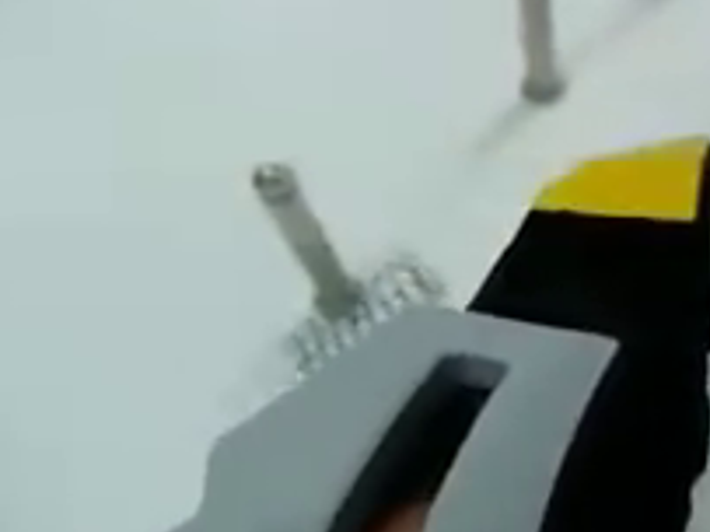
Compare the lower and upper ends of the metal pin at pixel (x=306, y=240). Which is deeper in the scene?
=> The lower end
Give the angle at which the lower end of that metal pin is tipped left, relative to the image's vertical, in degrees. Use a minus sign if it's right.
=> -29
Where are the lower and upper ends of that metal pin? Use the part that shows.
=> (x=350, y=314) and (x=266, y=163)
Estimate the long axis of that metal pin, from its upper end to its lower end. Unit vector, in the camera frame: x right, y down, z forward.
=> x=0.26, y=0.55, z=0.80
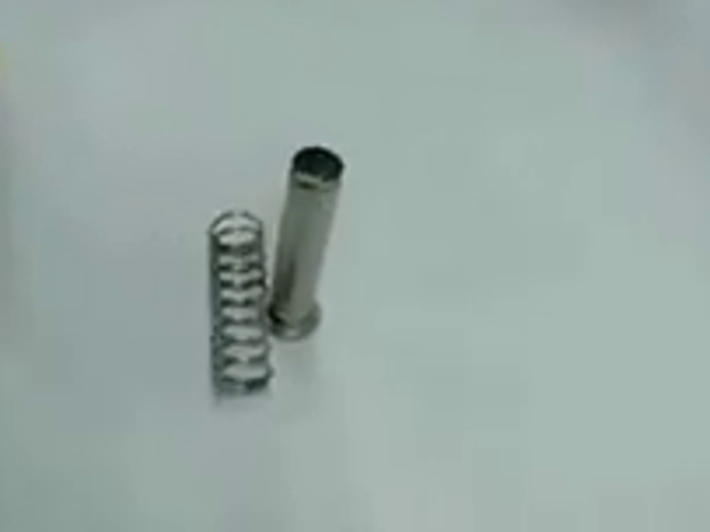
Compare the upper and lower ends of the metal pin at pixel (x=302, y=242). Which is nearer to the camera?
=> The upper end
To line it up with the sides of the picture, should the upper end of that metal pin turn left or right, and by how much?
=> Turn it left by 10°
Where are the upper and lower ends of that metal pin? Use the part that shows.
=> (x=318, y=147) and (x=286, y=338)
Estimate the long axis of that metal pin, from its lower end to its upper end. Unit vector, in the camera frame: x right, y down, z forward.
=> x=0.17, y=-0.62, z=-0.76
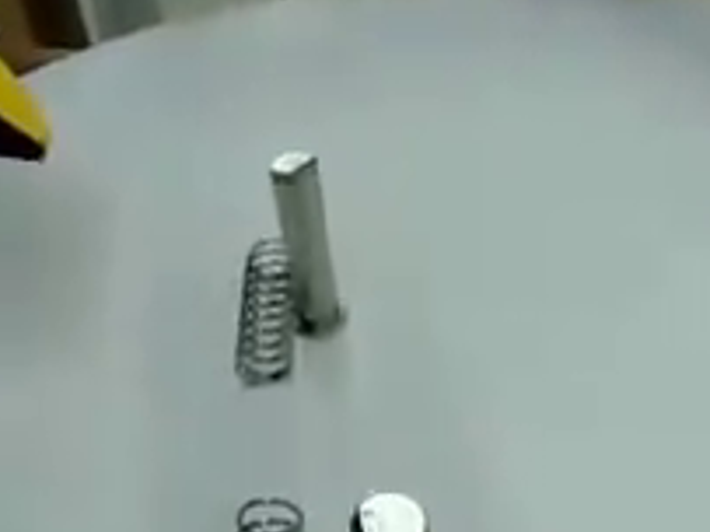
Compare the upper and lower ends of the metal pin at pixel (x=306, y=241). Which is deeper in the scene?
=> The lower end
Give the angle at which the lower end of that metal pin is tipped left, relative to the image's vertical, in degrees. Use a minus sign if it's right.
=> -11
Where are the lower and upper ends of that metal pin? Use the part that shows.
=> (x=324, y=331) and (x=289, y=152)
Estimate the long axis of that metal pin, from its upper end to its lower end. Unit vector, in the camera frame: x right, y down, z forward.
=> x=0.11, y=0.76, z=0.65
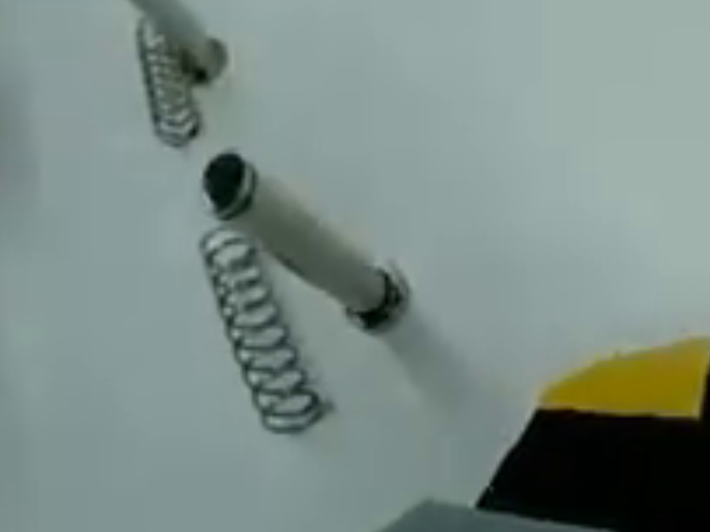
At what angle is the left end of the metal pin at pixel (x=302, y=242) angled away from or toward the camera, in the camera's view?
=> Toward the camera by 49°
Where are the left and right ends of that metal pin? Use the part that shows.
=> (x=208, y=165) and (x=402, y=312)
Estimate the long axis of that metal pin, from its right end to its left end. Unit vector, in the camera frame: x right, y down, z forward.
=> x=-0.52, y=-0.35, z=-0.78
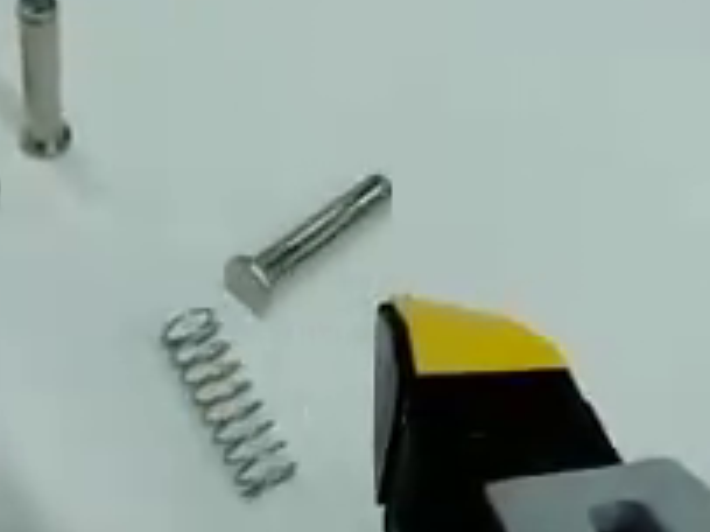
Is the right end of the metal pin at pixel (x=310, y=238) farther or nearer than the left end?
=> Farther
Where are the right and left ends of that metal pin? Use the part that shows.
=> (x=387, y=180) and (x=231, y=293)
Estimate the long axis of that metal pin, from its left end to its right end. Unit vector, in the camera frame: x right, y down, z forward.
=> x=0.67, y=-0.54, z=0.51
